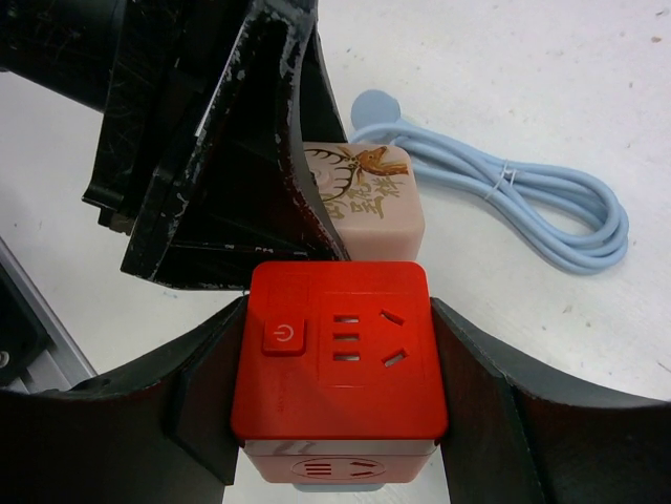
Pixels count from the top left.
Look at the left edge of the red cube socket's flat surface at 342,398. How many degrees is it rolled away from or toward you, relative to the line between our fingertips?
1 degree toward me.

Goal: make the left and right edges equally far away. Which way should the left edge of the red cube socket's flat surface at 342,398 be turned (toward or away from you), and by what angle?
Turn it 1 degree away from me.

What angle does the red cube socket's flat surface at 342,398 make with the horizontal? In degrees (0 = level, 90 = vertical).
23 degrees.

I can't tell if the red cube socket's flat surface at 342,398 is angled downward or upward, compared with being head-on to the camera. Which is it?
Upward.

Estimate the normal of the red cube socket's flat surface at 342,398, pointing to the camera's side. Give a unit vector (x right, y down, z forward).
x=0.00, y=-0.63, z=-0.78

